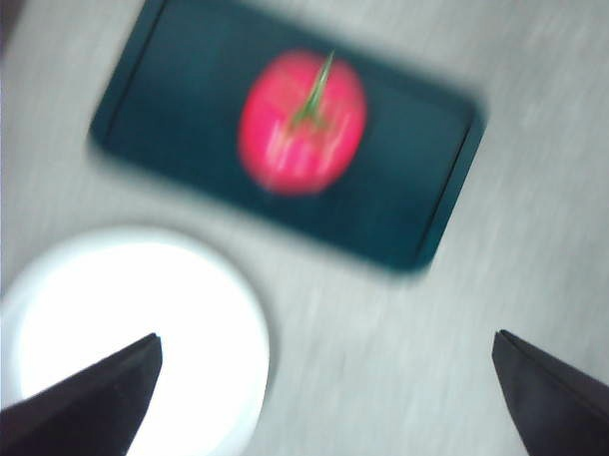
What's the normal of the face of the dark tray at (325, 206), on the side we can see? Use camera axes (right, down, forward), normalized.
(0.06, -0.04, -1.00)

